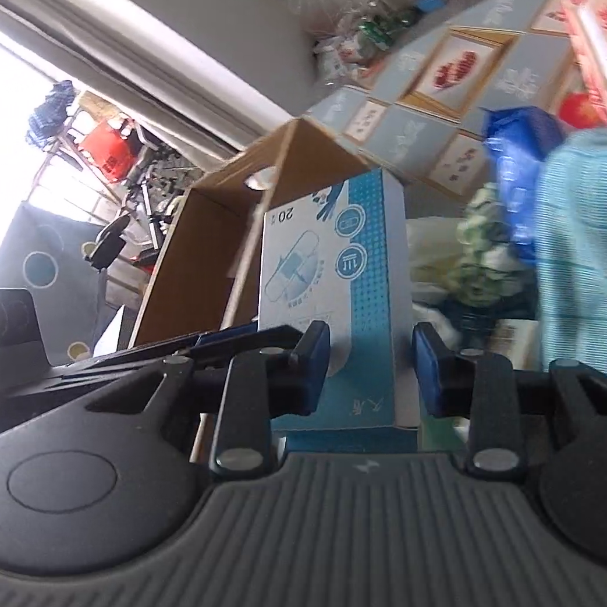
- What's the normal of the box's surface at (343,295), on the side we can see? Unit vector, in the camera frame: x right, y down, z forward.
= [-0.61, -0.25, -0.75]
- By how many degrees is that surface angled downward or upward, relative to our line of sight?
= Upward by 18 deg
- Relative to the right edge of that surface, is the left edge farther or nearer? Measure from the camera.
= Farther
